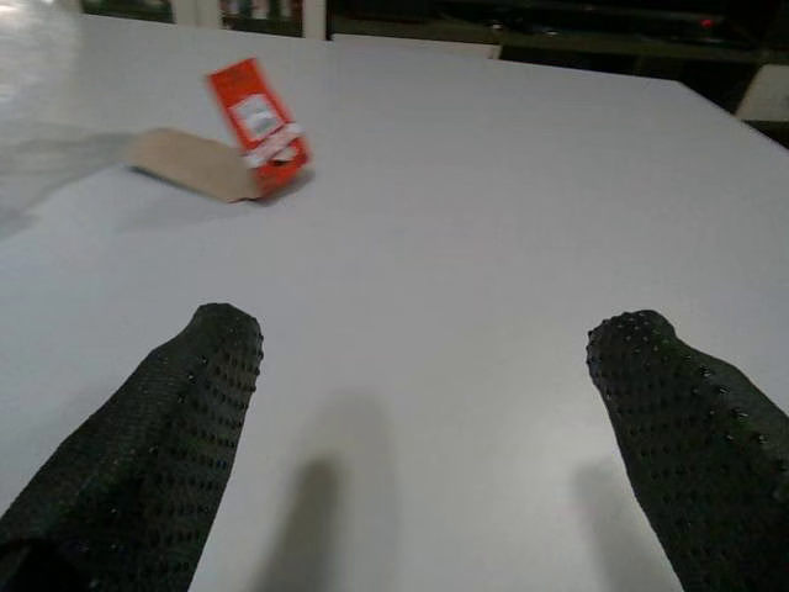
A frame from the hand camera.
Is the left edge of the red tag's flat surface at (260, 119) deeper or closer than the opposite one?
Closer
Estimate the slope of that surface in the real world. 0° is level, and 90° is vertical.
57 degrees
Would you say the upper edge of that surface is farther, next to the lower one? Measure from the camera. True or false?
True
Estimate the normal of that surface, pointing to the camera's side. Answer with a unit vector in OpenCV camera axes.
[0.74, -0.09, -0.66]
